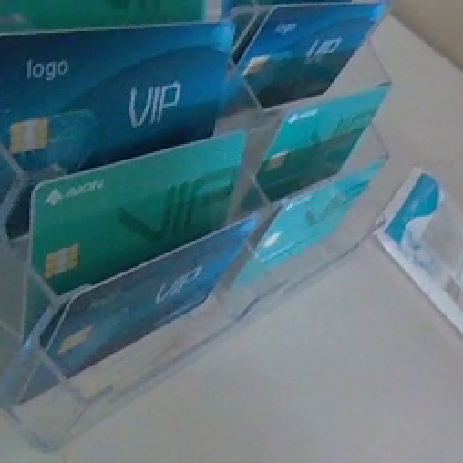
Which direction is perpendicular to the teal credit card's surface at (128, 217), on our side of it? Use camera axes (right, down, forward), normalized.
(0.77, 0.50, -0.40)
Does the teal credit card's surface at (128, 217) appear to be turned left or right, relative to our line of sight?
Right
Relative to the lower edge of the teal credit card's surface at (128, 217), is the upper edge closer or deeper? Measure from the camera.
Closer
